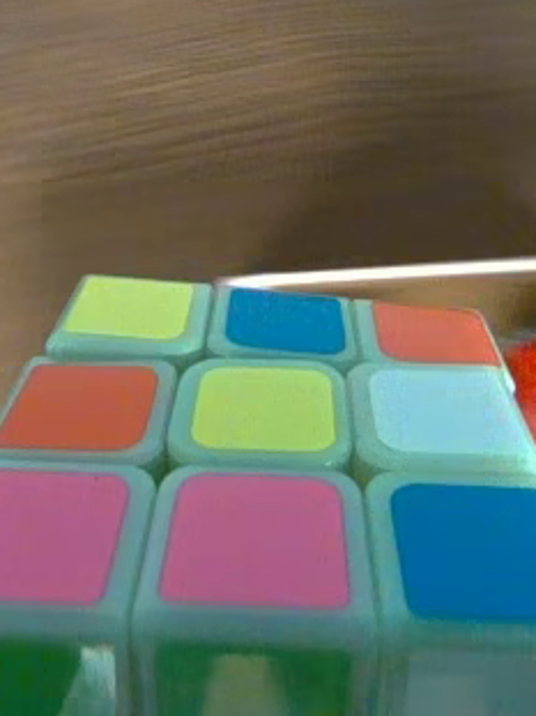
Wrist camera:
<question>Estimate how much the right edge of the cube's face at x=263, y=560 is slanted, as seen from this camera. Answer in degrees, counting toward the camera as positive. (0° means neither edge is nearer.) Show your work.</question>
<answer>Normal (right, down, forward): (0.05, -0.80, -0.60)
Result: -3</answer>
